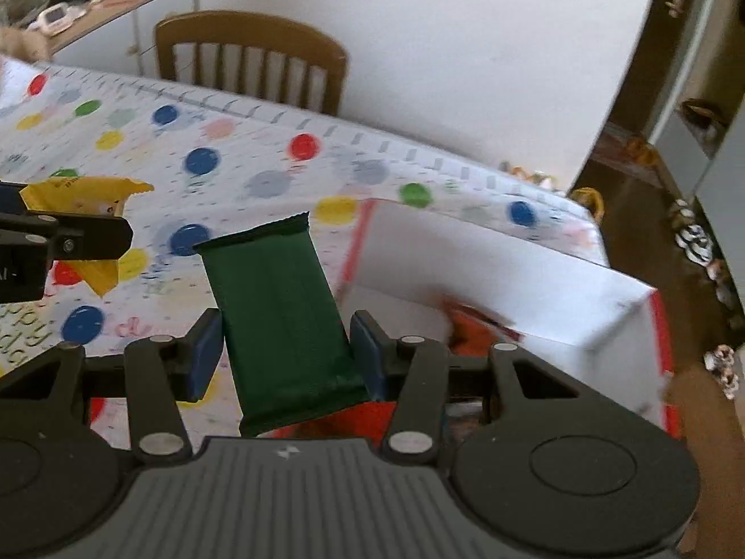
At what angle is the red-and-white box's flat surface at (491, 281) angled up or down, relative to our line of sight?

down by 45 degrees

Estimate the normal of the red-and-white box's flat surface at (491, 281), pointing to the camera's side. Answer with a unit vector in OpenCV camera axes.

[-0.20, 0.70, -0.68]

